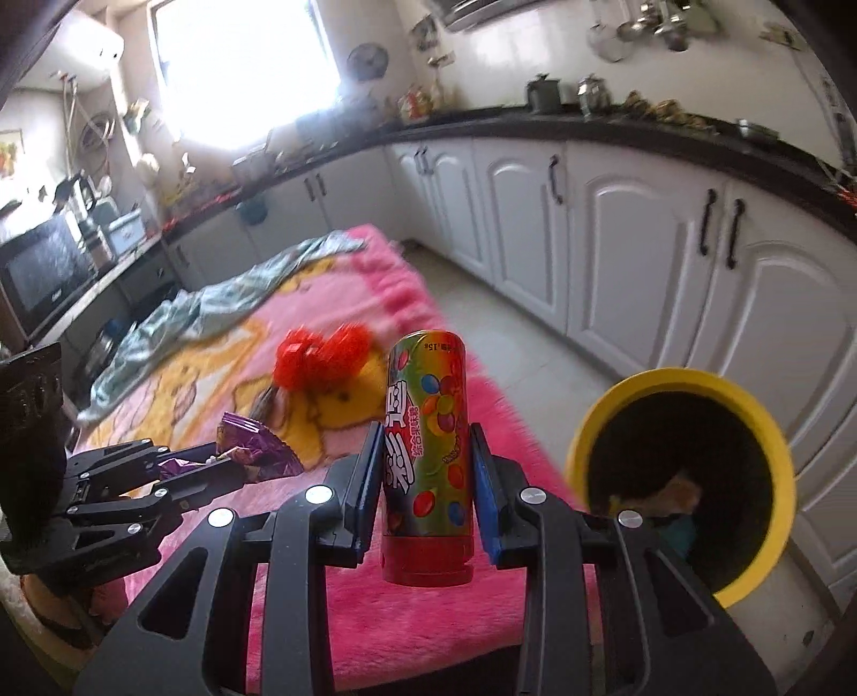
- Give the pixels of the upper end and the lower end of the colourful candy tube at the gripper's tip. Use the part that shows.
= 426,330 and 430,587
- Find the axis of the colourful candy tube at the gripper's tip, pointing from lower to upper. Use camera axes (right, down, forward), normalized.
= (-0.02, -0.89, 0.45)
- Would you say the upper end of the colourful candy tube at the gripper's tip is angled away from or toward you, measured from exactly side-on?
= Away
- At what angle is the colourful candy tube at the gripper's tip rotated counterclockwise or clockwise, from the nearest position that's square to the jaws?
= CCW by 1 deg
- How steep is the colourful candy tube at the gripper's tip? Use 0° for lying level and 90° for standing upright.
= 22 deg
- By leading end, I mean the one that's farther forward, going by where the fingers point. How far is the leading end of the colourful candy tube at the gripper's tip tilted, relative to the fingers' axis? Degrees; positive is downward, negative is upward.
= -49
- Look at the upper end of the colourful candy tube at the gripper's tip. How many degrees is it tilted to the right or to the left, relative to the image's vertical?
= Left by 1 deg
